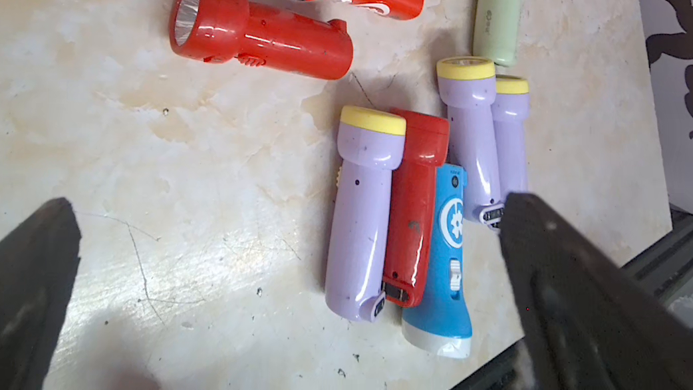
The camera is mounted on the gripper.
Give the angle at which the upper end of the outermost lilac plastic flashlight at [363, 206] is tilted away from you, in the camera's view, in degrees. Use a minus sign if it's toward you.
-15

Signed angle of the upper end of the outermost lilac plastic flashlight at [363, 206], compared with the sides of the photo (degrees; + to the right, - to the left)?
7

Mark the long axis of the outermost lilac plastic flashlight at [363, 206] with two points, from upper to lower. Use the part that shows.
[376, 110] and [348, 319]

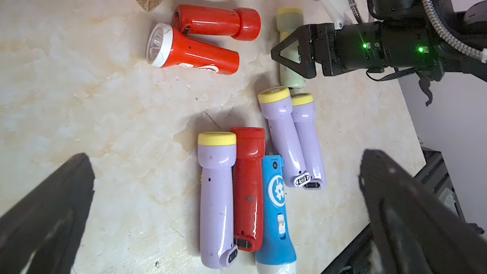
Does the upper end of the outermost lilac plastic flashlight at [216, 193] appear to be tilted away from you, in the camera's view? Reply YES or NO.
NO

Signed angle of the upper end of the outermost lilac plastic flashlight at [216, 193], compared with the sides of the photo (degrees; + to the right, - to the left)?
-1

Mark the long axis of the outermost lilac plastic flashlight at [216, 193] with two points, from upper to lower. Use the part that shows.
[216, 132] and [217, 268]

